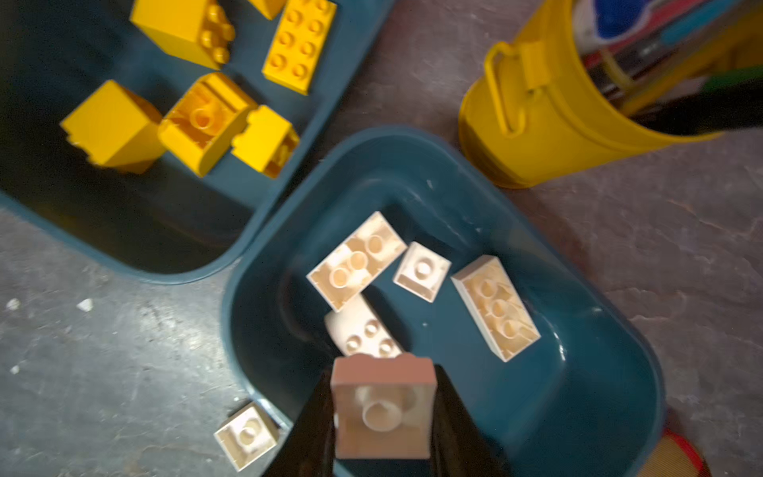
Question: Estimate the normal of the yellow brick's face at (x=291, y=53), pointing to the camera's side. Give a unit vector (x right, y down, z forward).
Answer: x=0.06, y=0.05, z=-1.00

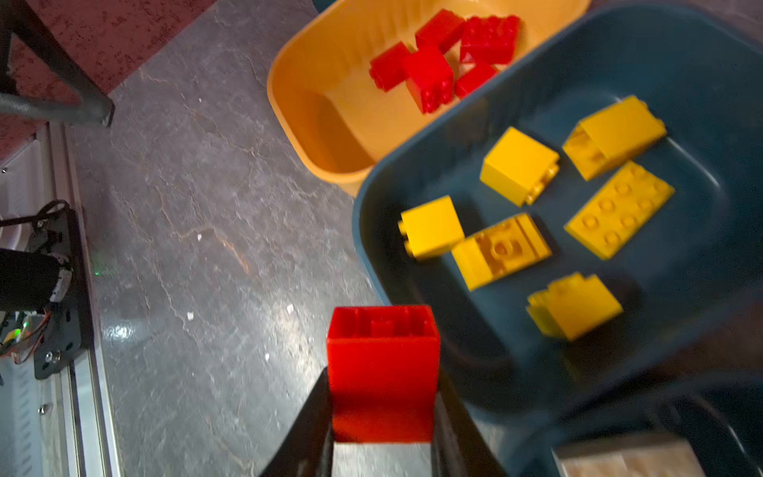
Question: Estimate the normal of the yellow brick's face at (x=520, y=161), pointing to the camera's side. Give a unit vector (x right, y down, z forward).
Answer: x=-0.25, y=-0.22, z=-0.94

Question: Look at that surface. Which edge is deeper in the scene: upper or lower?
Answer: the upper edge

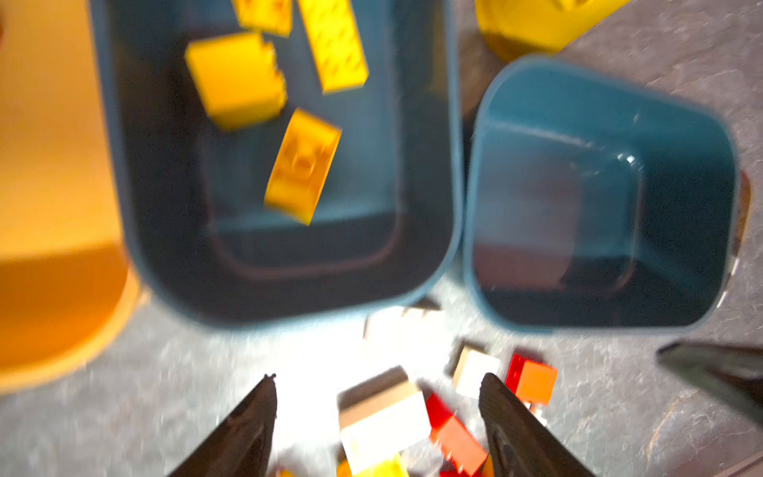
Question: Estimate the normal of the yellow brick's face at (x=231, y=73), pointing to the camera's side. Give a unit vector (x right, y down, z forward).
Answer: x=0.29, y=0.08, z=-0.95

